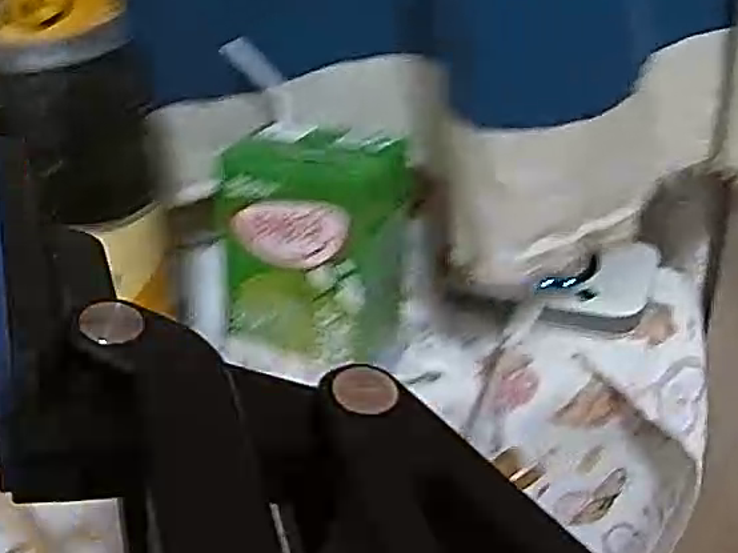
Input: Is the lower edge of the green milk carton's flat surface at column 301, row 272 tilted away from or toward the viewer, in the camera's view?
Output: Away from the viewer
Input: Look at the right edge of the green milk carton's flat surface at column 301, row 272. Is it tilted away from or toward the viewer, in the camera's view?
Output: Toward the viewer
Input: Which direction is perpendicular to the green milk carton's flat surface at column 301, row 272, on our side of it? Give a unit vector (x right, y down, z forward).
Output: (-0.41, 0.46, -0.78)
